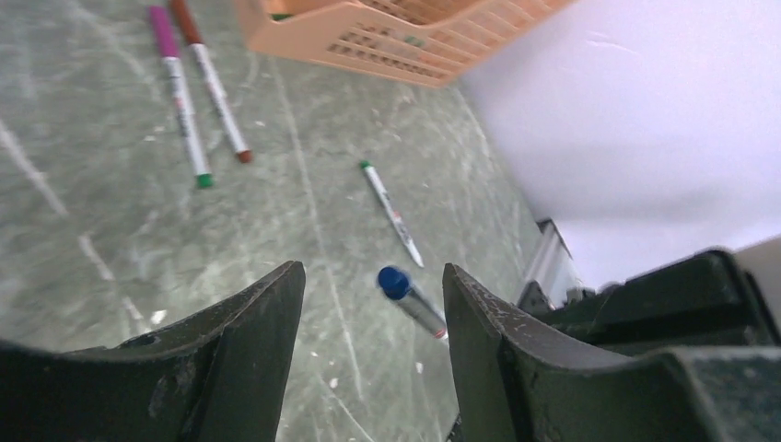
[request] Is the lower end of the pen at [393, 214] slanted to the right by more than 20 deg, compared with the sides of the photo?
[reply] yes
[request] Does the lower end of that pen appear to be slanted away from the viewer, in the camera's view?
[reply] yes
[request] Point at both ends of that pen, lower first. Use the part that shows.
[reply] [422, 267] and [364, 160]
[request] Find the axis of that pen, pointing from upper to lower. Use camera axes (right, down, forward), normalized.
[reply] (0.47, 0.86, 0.18)
